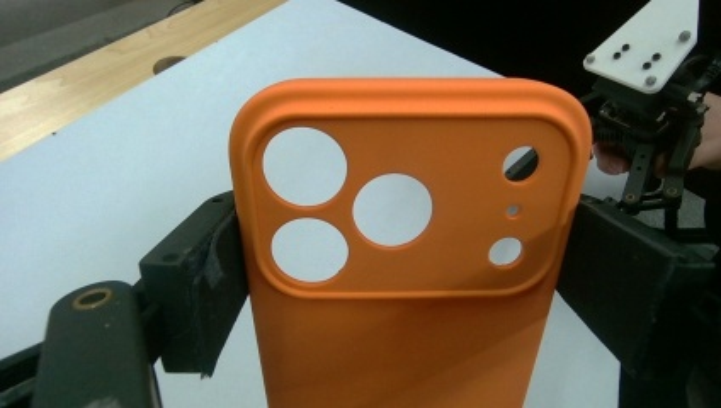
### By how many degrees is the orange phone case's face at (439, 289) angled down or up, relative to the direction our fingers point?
Down by 5 degrees

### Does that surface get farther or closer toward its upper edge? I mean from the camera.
Closer

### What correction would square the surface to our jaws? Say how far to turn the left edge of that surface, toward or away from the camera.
0 degrees

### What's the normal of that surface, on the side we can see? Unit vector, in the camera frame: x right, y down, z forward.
(0.00, 0.38, -0.92)

